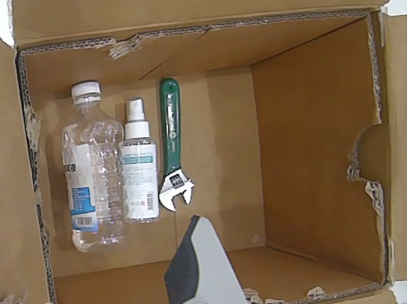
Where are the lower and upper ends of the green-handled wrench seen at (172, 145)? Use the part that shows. (176, 210) and (167, 78)
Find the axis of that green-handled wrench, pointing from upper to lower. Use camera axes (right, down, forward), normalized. x=0.07, y=1.00, z=0.04
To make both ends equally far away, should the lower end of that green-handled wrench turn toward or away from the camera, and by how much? Turn it 1 degree toward the camera
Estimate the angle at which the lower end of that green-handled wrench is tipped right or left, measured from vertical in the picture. 4 degrees right
